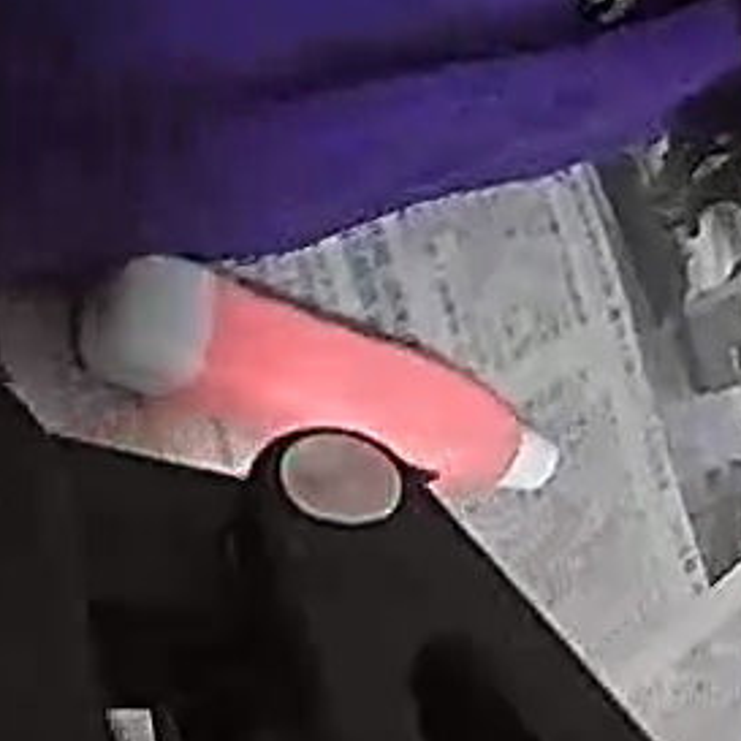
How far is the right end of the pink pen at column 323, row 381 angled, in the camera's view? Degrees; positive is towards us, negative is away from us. -40
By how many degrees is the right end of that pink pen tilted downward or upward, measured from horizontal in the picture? Downward by 19 deg.
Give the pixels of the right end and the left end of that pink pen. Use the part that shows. column 557, row 457 and column 88, row 297
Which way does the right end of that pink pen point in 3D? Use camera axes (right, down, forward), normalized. (0.71, 0.27, 0.65)
